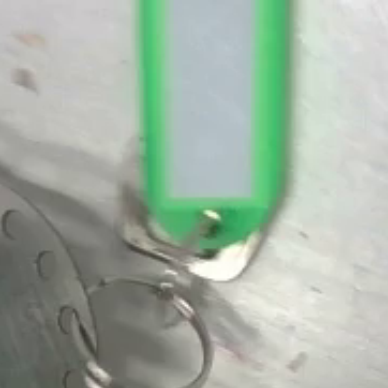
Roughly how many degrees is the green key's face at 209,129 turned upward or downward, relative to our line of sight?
up by 5°

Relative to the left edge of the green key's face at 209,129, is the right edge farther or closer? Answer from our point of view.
closer

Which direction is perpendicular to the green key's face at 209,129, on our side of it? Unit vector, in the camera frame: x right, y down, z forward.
x=-0.33, y=-0.03, z=-0.94

